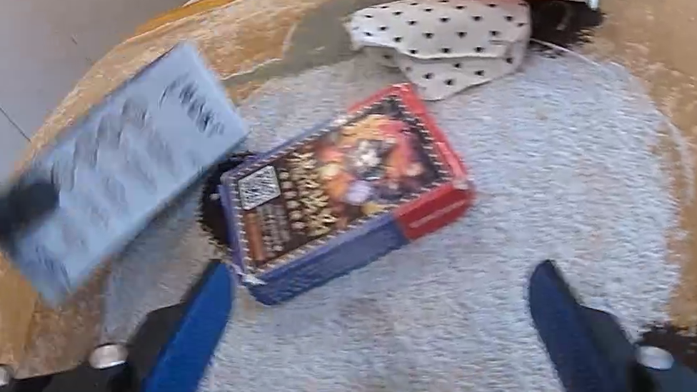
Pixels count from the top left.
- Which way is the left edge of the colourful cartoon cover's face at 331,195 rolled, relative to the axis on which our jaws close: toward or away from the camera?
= away
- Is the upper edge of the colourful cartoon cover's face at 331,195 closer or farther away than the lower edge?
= farther away
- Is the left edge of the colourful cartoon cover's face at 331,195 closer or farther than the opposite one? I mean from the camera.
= farther
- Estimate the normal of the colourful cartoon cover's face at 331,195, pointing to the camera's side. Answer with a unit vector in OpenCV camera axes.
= x=-0.34, y=-0.50, z=-0.80
